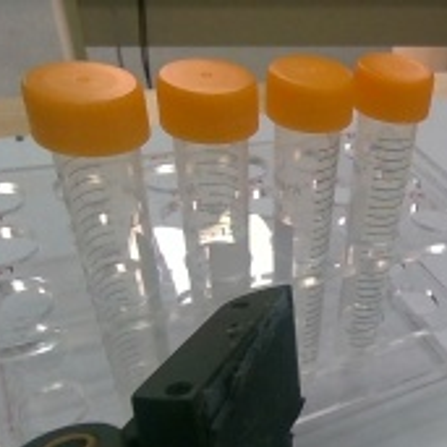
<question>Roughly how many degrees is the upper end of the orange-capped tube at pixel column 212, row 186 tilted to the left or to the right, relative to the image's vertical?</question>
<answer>to the left by 4°</answer>
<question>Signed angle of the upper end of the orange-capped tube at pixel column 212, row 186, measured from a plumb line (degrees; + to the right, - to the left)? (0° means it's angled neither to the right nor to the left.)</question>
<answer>1</answer>
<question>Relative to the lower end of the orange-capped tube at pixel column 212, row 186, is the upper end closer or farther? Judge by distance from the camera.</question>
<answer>closer</answer>
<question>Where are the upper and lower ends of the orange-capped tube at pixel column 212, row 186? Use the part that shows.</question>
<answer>column 204, row 59 and column 220, row 302</answer>
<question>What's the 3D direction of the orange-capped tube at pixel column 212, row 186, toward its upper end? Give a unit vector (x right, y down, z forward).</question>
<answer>[-0.02, -0.79, -0.61]</answer>
